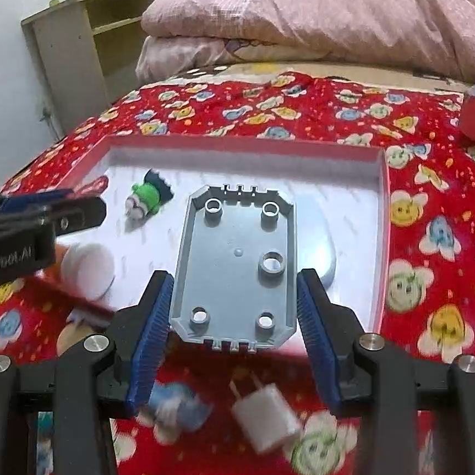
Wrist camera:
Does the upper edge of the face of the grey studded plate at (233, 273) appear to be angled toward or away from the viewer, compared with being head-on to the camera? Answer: Away.
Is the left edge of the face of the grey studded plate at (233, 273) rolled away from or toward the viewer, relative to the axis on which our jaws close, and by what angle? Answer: Toward by 1°.
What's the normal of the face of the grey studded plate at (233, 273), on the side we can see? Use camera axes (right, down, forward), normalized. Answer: (0.02, -0.44, -0.90)
